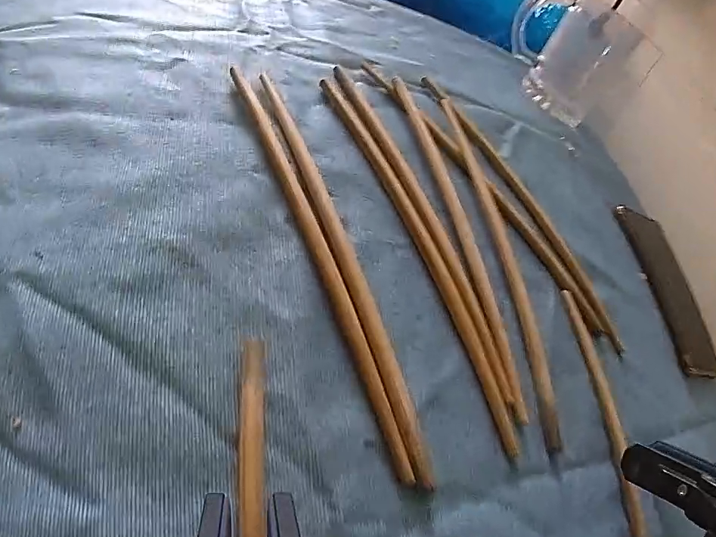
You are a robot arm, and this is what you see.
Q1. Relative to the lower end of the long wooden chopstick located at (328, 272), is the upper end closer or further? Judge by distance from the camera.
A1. Further.

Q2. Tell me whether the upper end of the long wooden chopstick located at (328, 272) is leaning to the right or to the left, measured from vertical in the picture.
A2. Left.

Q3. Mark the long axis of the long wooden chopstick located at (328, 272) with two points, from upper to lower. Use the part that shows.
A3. (232, 66) and (407, 487)

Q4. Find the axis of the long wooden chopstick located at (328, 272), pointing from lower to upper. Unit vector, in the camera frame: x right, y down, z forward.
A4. (-0.35, -0.81, 0.47)

